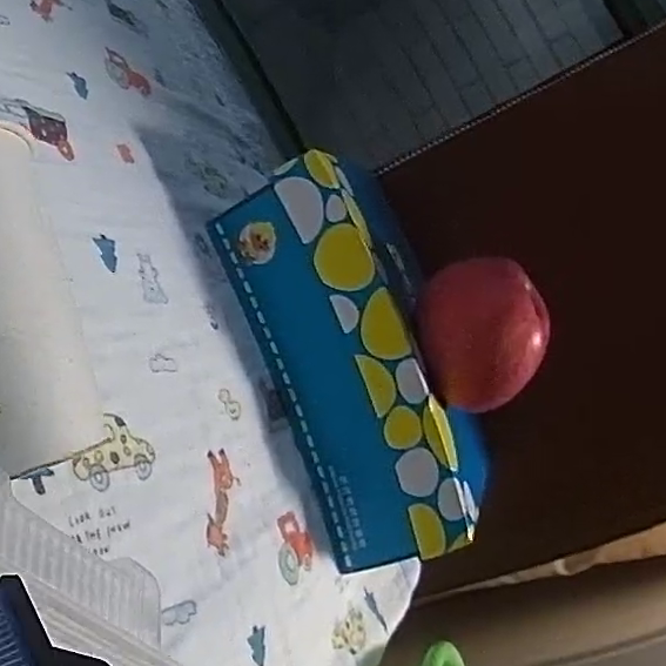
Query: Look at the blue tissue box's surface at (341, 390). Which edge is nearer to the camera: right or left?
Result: Right.
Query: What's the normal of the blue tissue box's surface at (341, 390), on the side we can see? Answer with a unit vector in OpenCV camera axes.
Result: x=-0.37, y=0.18, z=-0.91
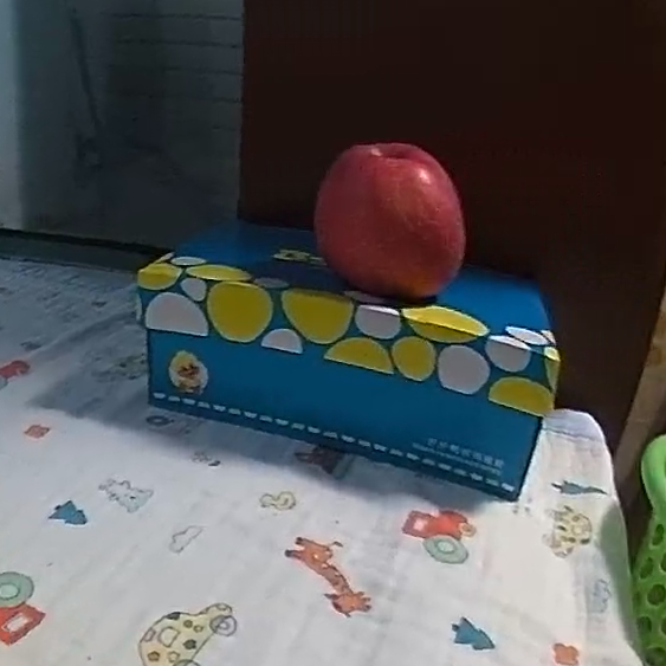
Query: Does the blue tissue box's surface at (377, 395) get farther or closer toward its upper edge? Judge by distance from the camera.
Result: Closer.
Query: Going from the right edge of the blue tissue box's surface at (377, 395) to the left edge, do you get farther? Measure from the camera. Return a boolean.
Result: True
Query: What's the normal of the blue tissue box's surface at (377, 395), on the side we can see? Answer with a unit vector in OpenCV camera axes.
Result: x=-0.21, y=0.45, z=-0.87
